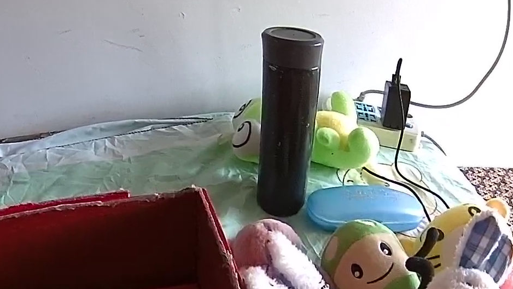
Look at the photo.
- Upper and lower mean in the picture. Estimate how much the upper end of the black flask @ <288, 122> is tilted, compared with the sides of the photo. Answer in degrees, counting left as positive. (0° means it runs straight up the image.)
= -5
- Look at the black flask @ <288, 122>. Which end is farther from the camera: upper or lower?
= lower
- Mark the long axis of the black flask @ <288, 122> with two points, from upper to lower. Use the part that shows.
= <294, 27> and <277, 217>
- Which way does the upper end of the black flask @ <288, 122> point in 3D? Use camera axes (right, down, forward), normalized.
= x=0.06, y=-0.87, z=-0.50
